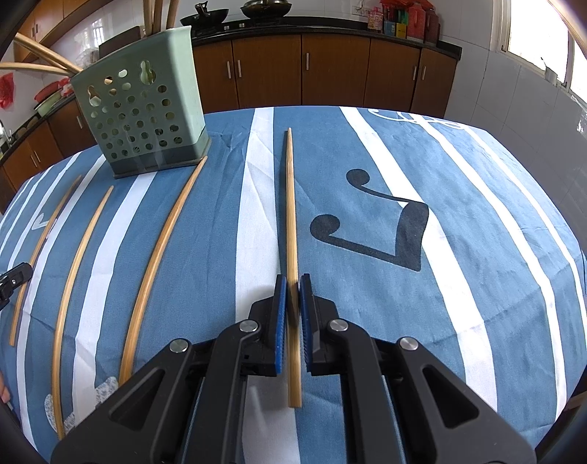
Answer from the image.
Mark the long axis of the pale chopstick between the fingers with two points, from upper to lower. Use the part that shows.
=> (289, 128) and (295, 407)
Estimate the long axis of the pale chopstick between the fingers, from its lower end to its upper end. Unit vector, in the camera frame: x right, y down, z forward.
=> (-0.02, -0.78, 0.63)
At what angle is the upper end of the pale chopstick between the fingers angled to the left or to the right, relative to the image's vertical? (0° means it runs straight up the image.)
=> to the left by 1°
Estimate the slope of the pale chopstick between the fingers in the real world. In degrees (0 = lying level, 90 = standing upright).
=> 0°
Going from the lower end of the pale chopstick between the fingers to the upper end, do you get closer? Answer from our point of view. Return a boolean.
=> false
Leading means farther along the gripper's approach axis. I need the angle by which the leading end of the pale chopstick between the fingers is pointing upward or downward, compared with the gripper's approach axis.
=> upward by 35°
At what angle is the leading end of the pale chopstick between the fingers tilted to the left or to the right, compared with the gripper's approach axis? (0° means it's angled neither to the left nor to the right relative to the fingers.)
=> to the left by 1°
